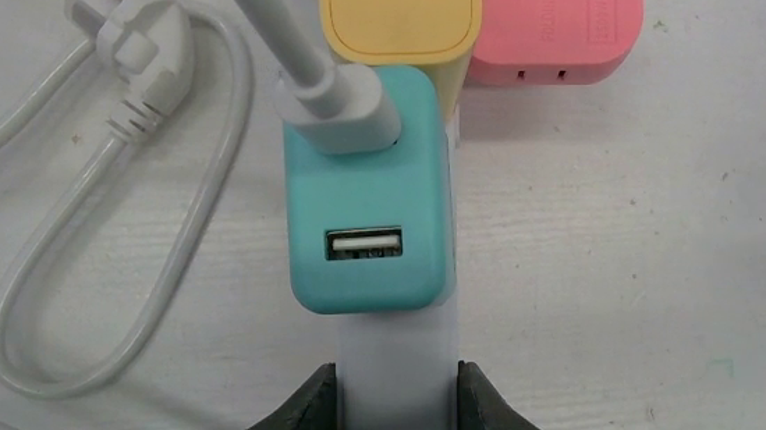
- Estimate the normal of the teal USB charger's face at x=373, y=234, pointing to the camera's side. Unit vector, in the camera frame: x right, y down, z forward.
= [-0.06, -0.07, -1.00]
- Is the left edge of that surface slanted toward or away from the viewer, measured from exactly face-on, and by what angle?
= 5 degrees away from the viewer.
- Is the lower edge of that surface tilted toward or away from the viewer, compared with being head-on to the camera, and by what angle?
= 2 degrees toward the viewer.
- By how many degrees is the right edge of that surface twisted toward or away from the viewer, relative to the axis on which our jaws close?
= 1 degree away from the viewer.
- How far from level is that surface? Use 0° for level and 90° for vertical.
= 8 degrees.
